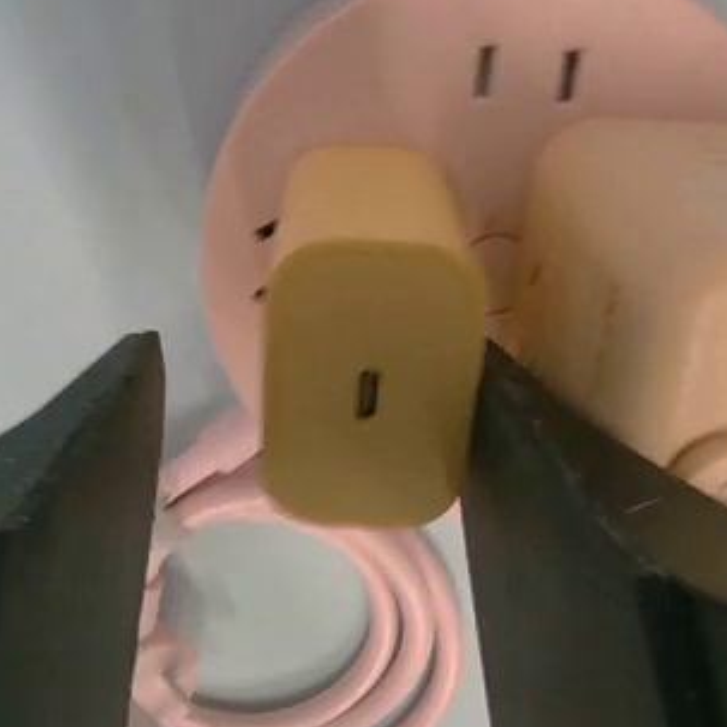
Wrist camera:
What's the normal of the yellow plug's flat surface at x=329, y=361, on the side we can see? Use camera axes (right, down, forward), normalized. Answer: x=-0.08, y=0.38, z=-0.92
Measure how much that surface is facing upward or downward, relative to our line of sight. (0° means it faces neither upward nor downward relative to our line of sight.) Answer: 22 degrees down
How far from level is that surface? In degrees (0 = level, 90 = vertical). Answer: 6 degrees
